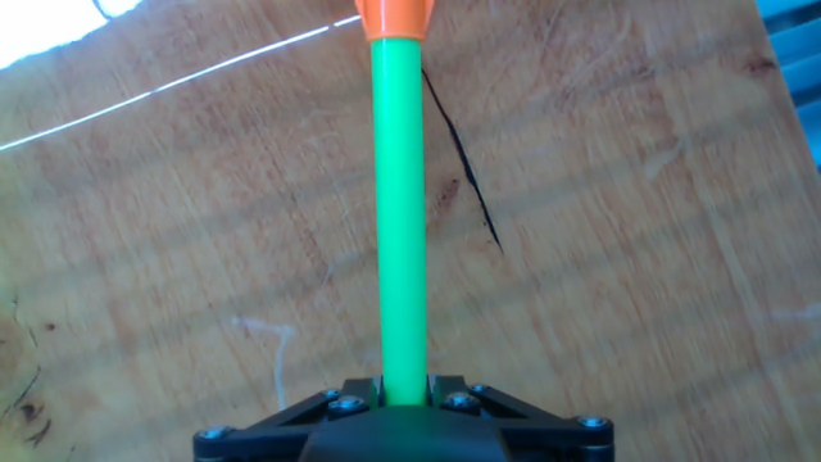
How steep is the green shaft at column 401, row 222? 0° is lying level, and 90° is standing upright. 4°
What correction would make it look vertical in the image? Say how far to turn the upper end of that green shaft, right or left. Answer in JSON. {"turn": "right", "degrees": 2}
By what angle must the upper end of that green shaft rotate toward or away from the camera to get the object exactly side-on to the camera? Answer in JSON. {"turn": "away", "degrees": 4}
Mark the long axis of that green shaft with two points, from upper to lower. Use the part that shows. column 396, row 38 and column 407, row 405
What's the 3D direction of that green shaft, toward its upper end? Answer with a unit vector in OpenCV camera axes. [-0.03, -1.00, -0.08]
